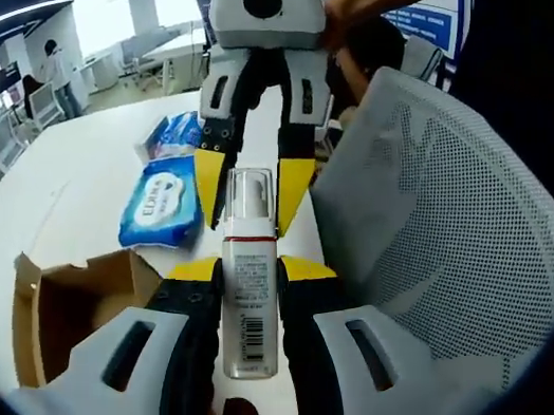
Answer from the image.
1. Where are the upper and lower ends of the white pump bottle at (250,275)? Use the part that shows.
(249,168) and (252,379)
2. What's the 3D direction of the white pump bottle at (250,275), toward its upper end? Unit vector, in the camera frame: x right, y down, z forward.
[-0.07, -0.93, 0.35]
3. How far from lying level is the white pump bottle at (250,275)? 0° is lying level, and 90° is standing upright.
18 deg
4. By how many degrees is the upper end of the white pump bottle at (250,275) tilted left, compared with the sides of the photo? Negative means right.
1
